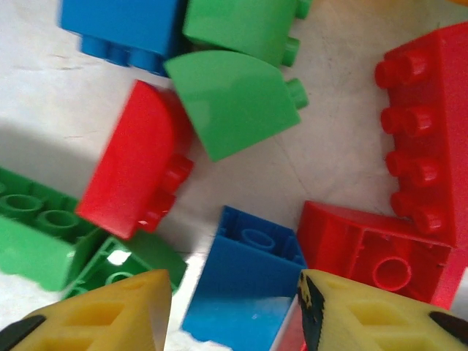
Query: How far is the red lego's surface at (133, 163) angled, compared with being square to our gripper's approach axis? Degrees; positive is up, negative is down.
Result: 14
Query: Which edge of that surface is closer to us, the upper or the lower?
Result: the upper edge
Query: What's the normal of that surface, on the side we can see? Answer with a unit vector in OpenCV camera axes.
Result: (-0.03, 0.21, -0.98)
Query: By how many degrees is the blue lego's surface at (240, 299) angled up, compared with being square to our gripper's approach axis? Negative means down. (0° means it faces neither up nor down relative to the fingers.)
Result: 15
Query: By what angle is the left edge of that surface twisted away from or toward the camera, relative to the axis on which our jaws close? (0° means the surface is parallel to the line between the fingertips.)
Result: 3° away from the camera
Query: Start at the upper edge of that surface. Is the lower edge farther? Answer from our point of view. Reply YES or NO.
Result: YES
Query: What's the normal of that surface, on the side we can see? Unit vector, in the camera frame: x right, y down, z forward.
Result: (-0.05, 0.20, -0.98)
